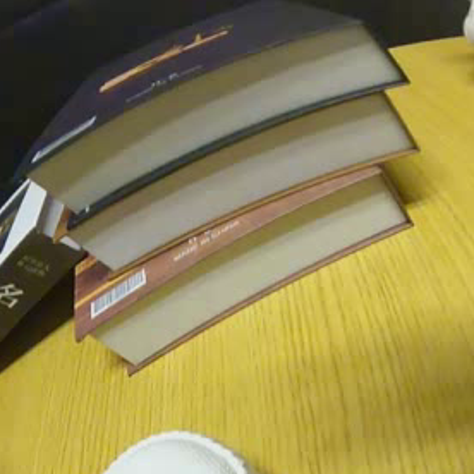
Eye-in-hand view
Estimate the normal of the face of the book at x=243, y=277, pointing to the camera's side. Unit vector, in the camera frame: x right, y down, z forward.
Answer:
[0.15, 0.42, -0.90]
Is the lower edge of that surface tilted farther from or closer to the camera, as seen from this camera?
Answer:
Farther from the camera
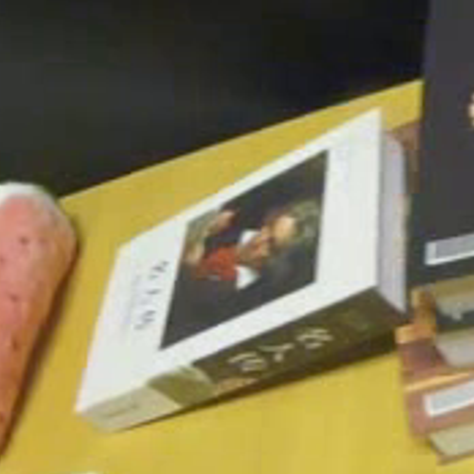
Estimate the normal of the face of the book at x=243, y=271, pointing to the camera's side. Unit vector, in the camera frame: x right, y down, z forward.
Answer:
[-0.67, -0.56, -0.48]
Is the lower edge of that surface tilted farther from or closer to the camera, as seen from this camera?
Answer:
Closer to the camera
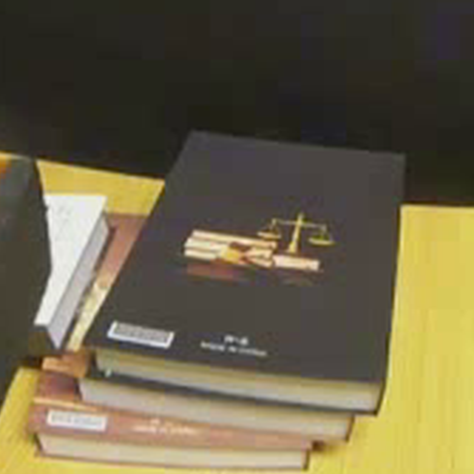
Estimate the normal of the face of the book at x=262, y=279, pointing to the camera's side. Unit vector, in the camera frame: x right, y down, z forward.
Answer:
[0.04, -0.76, -0.65]
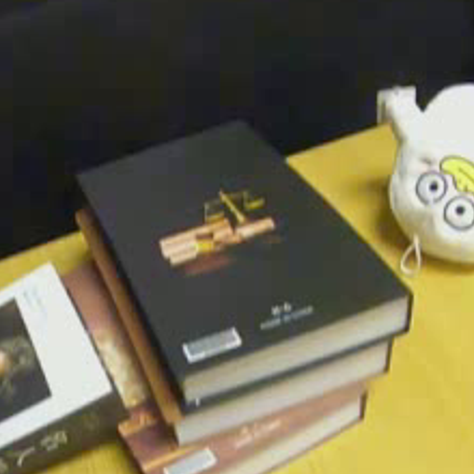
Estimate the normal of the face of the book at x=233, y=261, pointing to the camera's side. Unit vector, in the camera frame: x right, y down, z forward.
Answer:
[-0.12, -0.79, -0.60]
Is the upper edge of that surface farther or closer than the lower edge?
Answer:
Farther
